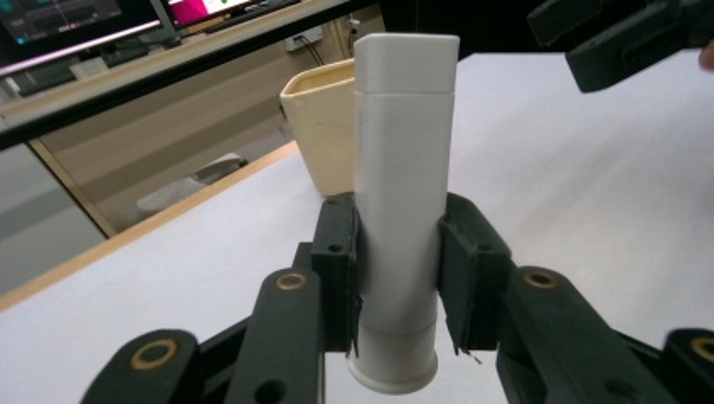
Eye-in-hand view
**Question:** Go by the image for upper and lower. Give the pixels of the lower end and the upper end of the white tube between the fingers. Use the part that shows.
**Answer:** [396, 394] and [404, 33]

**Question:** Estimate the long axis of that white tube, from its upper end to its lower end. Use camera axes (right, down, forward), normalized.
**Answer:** [0.01, 0.97, 0.25]

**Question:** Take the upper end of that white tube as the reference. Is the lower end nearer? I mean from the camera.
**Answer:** No

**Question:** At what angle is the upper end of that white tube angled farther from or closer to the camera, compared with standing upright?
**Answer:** 18° farther

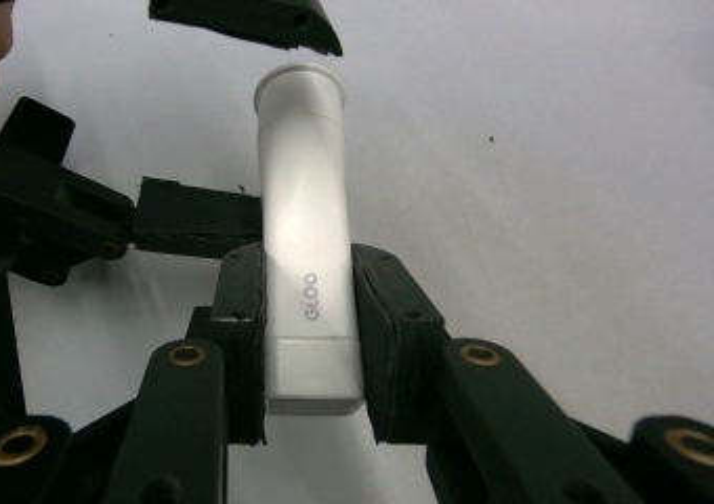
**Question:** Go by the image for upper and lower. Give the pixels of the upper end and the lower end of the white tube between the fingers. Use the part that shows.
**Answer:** [296, 63] and [317, 415]

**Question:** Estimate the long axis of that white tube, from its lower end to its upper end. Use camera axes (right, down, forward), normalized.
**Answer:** [-0.10, -0.91, 0.40]

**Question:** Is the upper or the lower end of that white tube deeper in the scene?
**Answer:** Upper

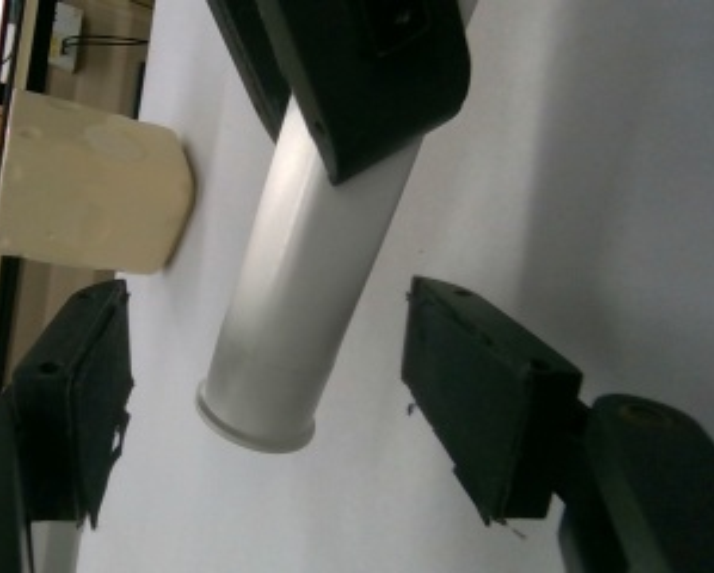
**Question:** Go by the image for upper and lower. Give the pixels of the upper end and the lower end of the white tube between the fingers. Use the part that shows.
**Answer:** [361, 121] and [238, 443]

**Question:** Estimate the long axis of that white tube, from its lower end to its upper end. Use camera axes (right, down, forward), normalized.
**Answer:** [0.37, -0.91, -0.21]

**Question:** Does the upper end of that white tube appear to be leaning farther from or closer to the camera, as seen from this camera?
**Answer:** Closer

